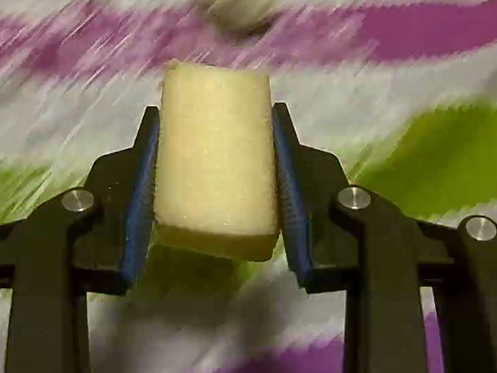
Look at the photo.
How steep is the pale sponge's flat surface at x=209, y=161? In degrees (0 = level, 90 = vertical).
9 degrees
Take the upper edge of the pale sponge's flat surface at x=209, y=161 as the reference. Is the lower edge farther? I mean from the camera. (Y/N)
N
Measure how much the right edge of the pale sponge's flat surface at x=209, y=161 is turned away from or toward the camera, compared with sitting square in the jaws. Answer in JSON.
{"direction": "toward", "degrees": 2}
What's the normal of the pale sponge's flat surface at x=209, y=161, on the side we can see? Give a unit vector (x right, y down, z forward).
x=0.05, y=-0.33, z=-0.94
